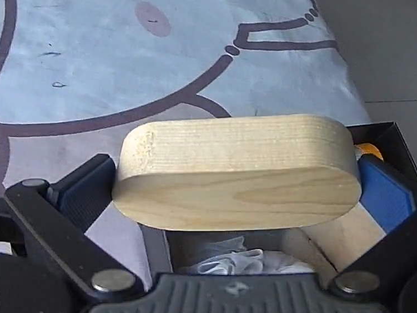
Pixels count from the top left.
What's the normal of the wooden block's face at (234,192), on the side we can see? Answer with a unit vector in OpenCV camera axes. (-0.07, 0.75, -0.66)
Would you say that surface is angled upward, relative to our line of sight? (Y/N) N
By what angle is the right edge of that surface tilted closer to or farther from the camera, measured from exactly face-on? closer to the camera by 2°
